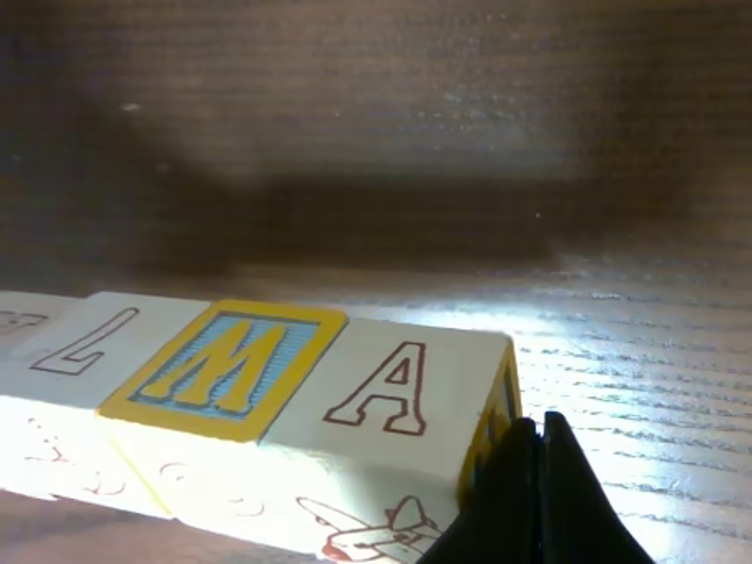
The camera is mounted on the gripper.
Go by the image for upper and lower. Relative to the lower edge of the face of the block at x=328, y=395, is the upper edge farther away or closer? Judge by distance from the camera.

farther away

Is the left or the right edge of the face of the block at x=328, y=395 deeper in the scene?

the left edge

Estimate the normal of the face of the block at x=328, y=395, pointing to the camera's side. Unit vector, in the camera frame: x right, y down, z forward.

(-0.20, -0.80, -0.56)

